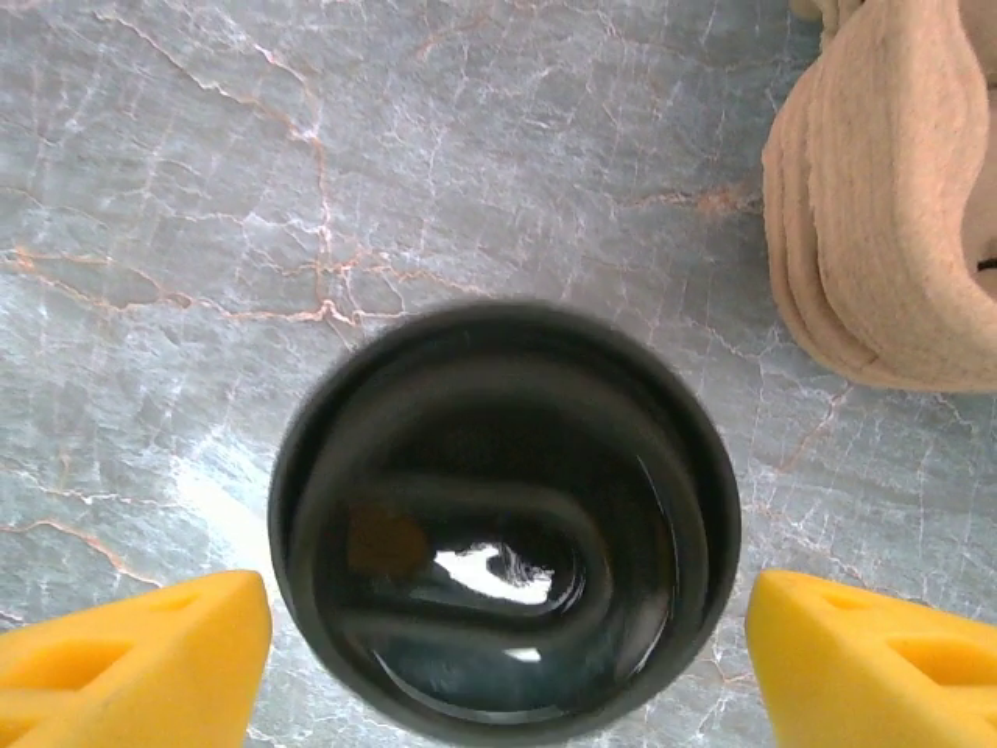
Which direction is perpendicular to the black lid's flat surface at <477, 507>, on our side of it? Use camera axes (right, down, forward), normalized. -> [-0.03, 0.16, -0.99]
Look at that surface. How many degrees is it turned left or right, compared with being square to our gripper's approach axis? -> Left by 1 degree
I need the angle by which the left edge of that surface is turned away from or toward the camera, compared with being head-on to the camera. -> Away from the camera by 4 degrees
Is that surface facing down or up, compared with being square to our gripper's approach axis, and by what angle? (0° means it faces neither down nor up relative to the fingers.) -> Up by 17 degrees
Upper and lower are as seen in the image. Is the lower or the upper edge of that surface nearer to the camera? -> The upper edge
